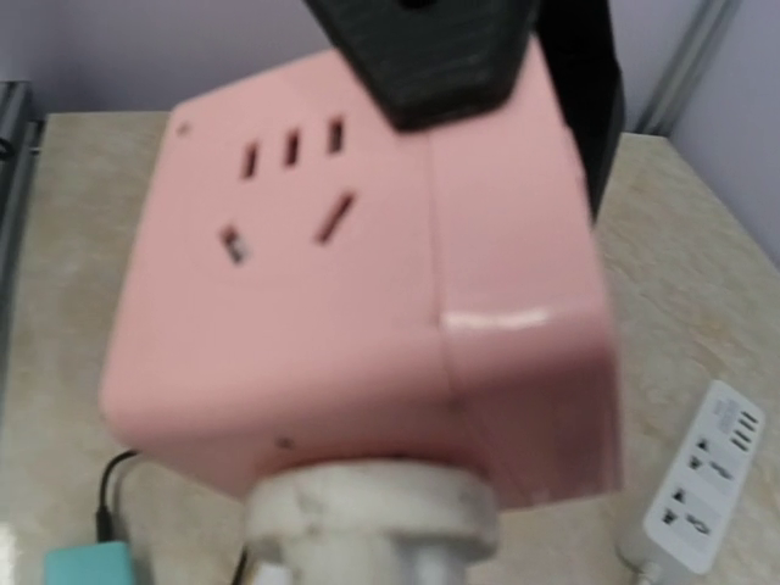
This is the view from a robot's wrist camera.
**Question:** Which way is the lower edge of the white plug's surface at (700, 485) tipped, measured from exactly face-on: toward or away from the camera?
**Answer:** toward the camera

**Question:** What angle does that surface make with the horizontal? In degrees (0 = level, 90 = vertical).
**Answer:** 0°

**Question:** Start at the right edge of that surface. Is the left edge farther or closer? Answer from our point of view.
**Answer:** closer

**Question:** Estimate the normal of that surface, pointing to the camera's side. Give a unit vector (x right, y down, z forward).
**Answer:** x=0.22, y=-0.67, z=-0.71

